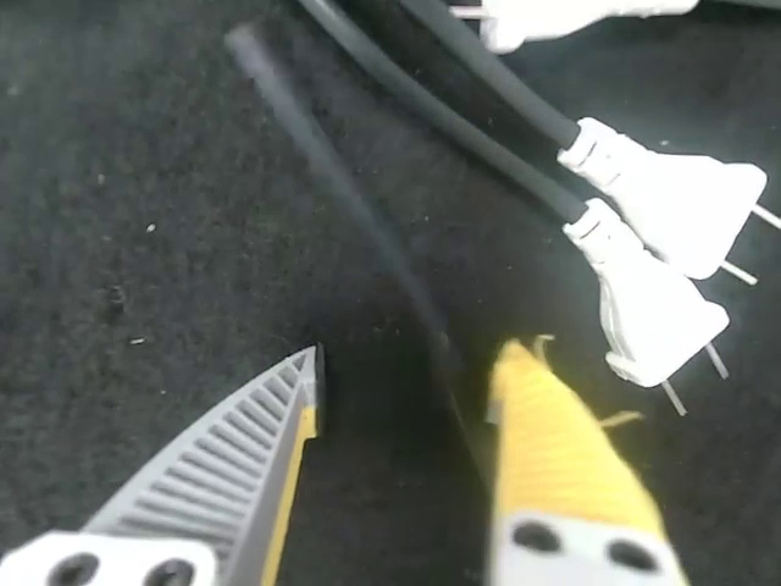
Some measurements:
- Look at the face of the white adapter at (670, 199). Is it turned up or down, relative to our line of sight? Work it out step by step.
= Normal (right, down, forward): x=0.04, y=0.38, z=-0.92
Result: Down
